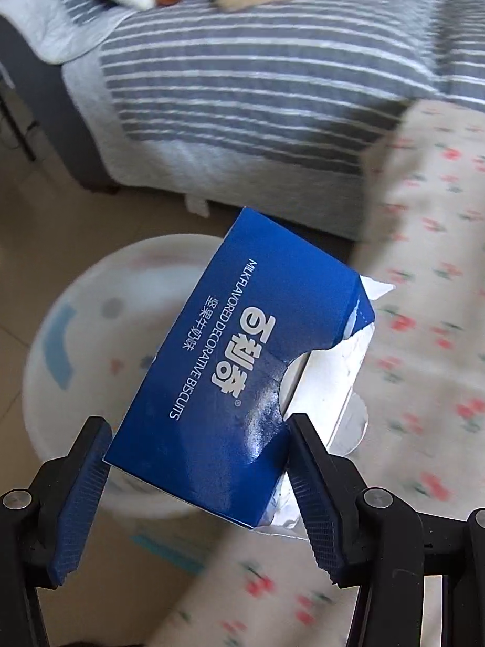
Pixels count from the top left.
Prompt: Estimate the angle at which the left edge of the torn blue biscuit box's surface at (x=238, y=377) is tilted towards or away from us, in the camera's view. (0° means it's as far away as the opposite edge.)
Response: towards us by 17 deg

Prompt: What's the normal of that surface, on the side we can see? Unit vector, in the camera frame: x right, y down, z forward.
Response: (0.30, -0.24, -0.92)

